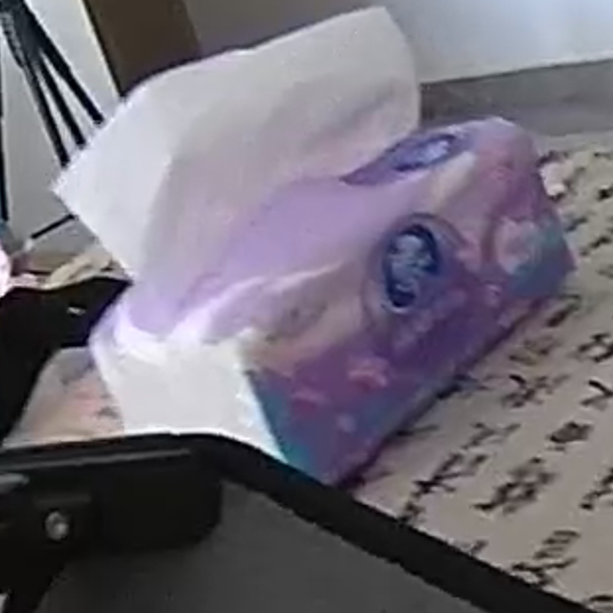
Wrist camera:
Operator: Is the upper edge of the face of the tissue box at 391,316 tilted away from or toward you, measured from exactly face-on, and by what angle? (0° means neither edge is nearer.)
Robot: Toward by 2 degrees.
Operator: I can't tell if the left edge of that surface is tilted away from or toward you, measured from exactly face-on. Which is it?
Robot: Toward.
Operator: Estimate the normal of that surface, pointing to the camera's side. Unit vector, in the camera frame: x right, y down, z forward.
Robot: x=0.57, y=0.03, z=-0.82
